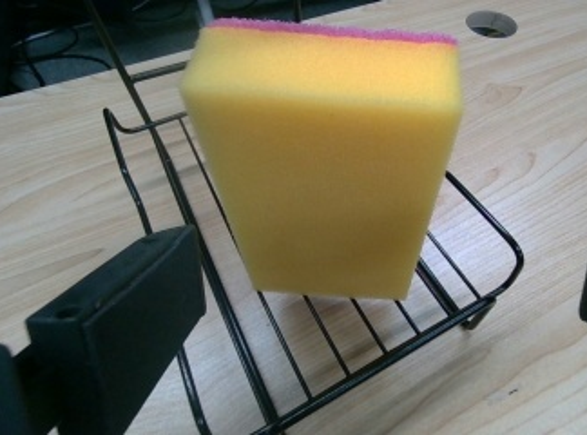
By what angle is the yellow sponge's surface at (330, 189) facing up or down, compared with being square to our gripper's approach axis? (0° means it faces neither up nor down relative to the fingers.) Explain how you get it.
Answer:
Normal (right, down, forward): (-0.14, 0.79, -0.60)
Fingers: (0.14, -0.30, 0.94)
Result: Down by 35 degrees
